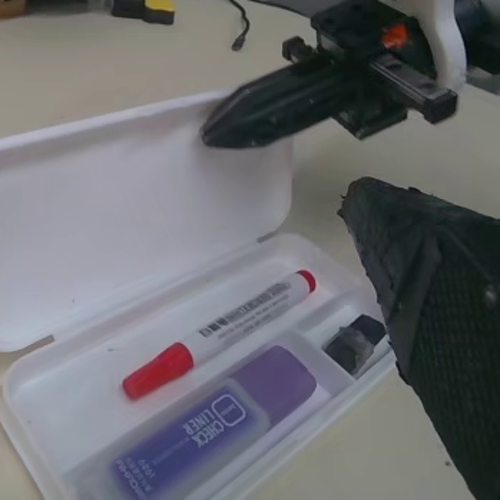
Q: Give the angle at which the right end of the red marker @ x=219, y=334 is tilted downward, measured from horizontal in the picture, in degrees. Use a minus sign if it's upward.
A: -32
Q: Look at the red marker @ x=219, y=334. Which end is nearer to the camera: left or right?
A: Left
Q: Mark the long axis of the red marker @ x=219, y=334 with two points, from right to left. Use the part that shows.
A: x=313, y=276 and x=125, y=392
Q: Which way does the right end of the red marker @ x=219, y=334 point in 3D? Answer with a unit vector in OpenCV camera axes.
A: [0.61, -0.32, 0.72]
